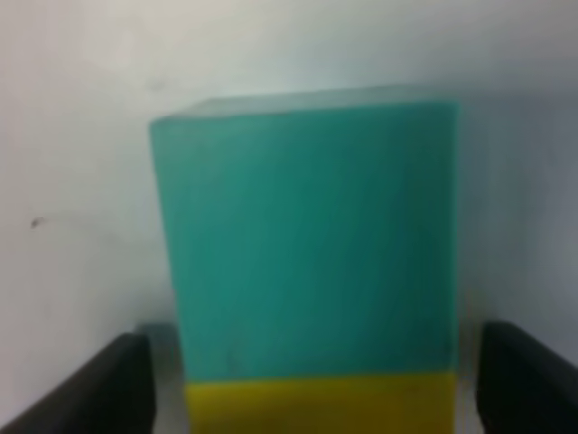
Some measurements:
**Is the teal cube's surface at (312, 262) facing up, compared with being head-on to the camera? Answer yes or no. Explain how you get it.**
Normal (right, down, forward): [-0.01, 0.28, -0.96]
Result: No.

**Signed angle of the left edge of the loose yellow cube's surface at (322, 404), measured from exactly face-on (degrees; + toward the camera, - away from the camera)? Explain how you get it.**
Normal (right, down, forward): [-0.01, 0.26, -0.97]
Result: 3

